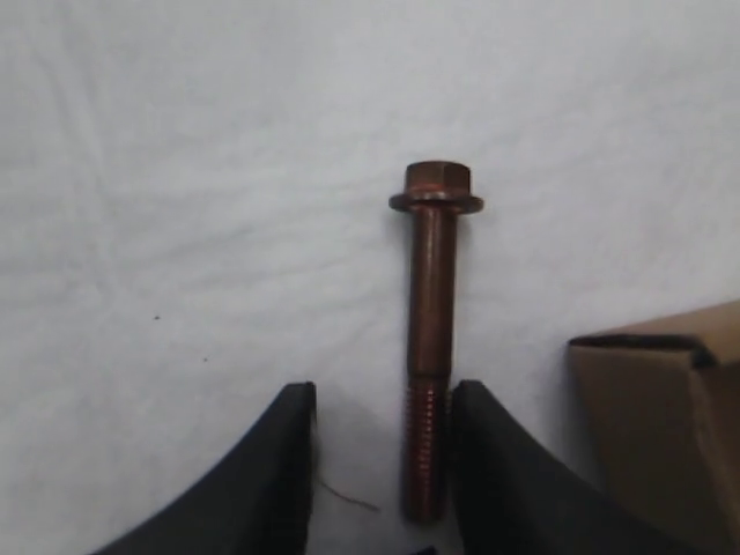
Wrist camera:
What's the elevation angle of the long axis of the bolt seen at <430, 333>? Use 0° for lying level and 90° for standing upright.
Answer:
5°
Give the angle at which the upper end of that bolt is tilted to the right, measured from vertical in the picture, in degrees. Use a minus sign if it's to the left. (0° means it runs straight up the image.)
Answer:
2
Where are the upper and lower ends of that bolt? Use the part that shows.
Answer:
<436, 161> and <424, 523>
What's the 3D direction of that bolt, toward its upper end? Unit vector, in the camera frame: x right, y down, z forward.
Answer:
(0.04, -1.00, -0.01)
